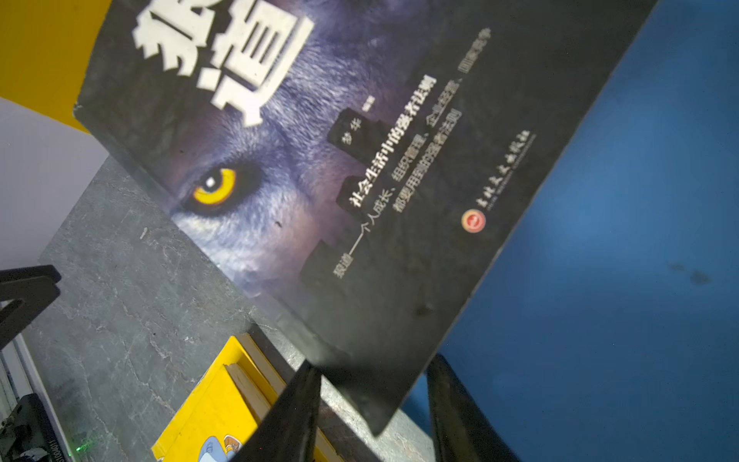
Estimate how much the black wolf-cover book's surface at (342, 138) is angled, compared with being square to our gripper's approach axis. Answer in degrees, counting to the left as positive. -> 18
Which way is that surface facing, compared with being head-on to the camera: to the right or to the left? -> Left.
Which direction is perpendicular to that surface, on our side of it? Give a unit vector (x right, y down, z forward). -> (-0.28, -0.06, -0.96)
